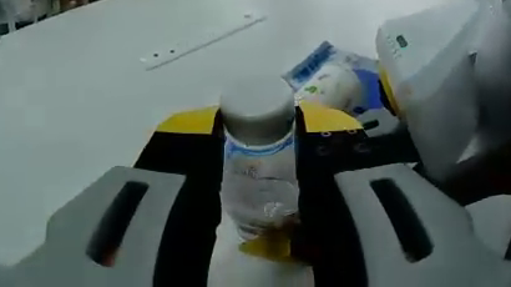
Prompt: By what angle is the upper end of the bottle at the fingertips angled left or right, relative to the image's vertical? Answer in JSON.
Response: {"direction": "left", "degrees": 3}

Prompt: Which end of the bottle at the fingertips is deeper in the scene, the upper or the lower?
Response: lower

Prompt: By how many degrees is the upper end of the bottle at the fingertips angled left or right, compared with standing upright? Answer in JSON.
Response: {"direction": "right", "degrees": 5}

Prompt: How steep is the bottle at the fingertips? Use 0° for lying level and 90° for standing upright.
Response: 72°

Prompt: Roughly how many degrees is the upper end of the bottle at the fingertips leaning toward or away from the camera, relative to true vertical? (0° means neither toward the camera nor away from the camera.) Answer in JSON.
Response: {"direction": "away", "degrees": 18}

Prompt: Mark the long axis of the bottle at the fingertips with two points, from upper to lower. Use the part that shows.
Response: (256, 81) and (264, 238)

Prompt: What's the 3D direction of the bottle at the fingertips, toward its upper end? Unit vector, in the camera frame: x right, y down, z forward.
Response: [-0.05, -0.83, -0.55]

